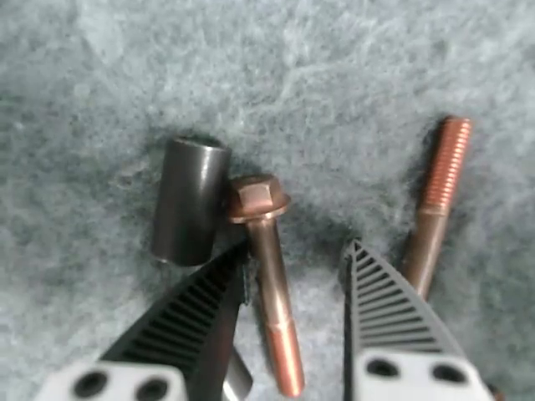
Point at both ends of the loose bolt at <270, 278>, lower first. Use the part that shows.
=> <293, 397> and <251, 174>
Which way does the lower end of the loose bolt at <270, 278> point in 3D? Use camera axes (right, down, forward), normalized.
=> [0.17, 0.95, 0.27]
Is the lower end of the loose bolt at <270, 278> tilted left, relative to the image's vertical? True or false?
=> False
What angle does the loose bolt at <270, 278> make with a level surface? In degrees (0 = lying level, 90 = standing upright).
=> 5°
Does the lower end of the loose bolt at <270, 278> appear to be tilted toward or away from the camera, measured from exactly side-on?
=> Away from the camera
